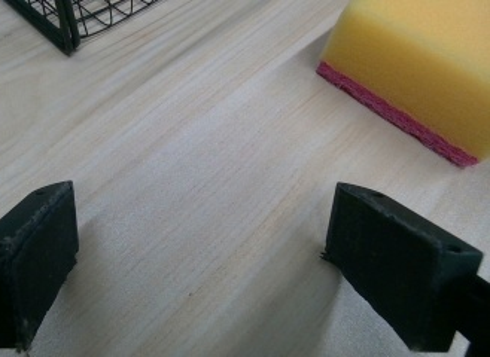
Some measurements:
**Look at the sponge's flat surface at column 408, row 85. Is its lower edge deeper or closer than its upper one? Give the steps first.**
Normal (right, down, forward): (-0.63, 0.55, -0.55)
Result: deeper

